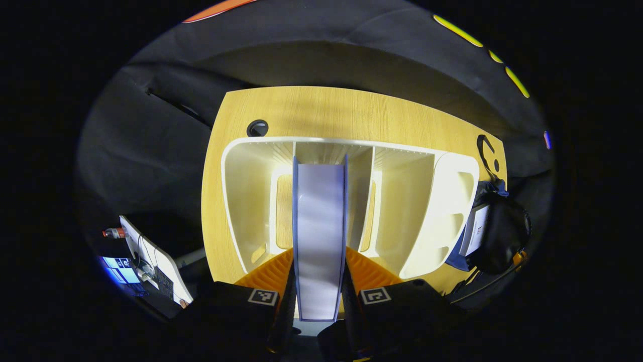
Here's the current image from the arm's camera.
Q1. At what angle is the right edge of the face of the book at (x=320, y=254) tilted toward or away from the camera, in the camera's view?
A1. 0 degrees

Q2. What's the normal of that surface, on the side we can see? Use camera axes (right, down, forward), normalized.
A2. x=0.01, y=-0.14, z=-0.99

